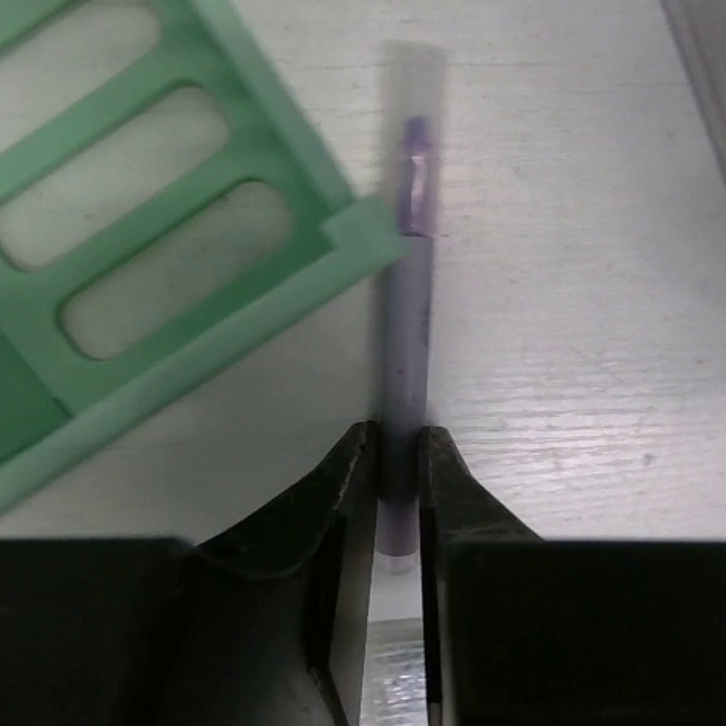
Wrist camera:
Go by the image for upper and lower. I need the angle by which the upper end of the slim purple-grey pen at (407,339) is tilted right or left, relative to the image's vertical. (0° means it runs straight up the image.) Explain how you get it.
Ends: upper (421,116); lower (394,556)
Result: right by 4 deg
